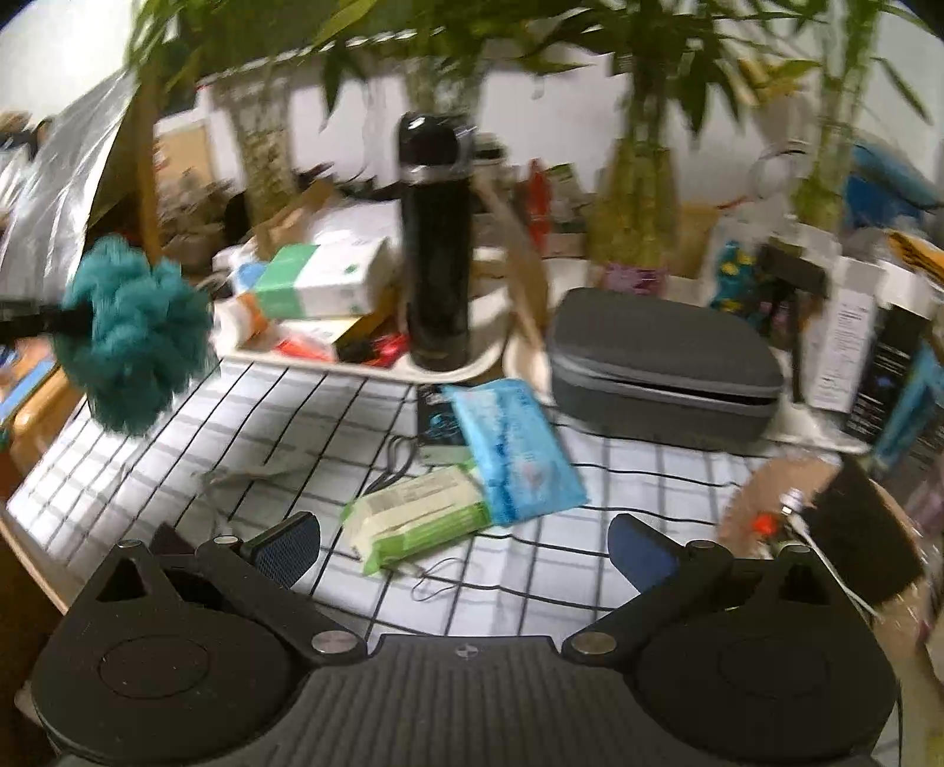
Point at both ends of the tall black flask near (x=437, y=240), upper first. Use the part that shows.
(x=435, y=112) and (x=441, y=370)

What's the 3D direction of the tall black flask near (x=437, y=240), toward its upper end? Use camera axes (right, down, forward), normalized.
x=0.02, y=-0.75, z=-0.66

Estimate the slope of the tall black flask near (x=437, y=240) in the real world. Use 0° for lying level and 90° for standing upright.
88 deg

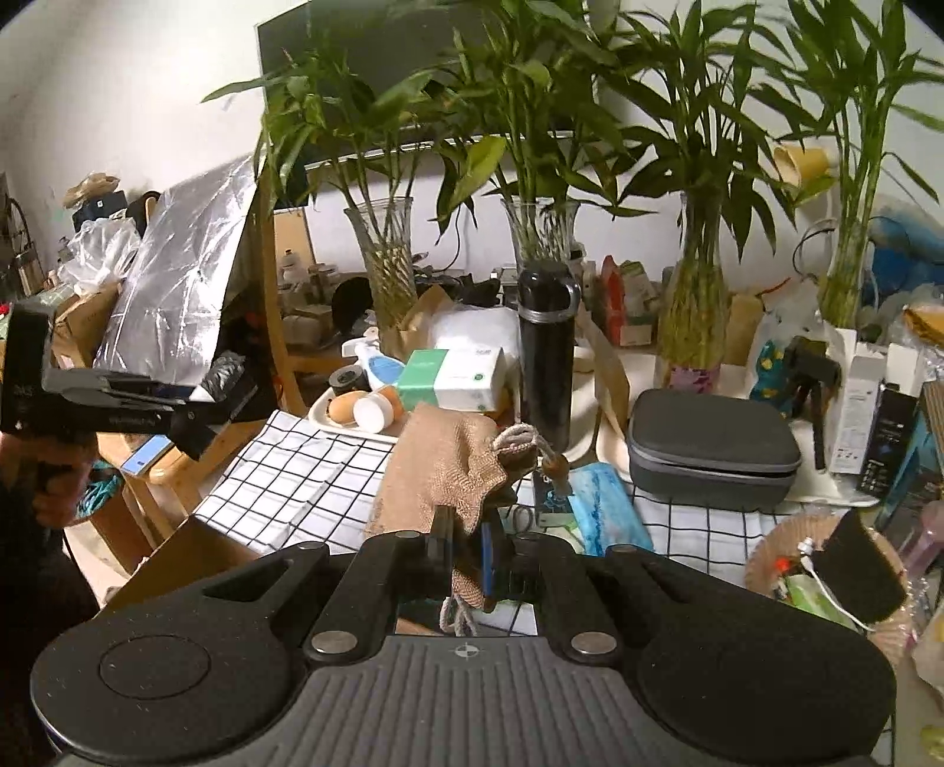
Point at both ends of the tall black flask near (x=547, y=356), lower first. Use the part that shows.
(x=546, y=451) and (x=545, y=261)

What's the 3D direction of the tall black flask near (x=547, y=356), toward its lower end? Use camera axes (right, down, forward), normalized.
x=0.09, y=0.83, z=0.55

